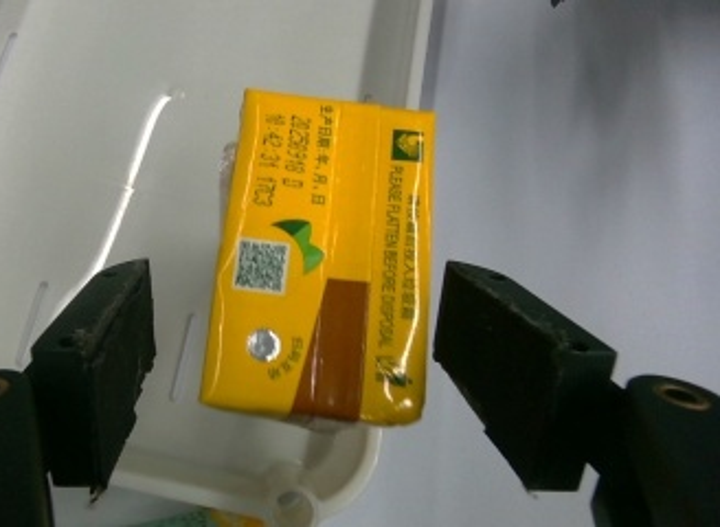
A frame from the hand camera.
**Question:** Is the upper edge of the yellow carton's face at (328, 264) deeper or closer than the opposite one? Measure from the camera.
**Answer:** Deeper

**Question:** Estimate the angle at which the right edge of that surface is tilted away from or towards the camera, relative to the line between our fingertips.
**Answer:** 0 degrees

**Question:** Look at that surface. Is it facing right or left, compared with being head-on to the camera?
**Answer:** Right

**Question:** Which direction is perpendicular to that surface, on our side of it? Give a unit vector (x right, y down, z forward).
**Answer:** [0.21, -0.27, -0.94]

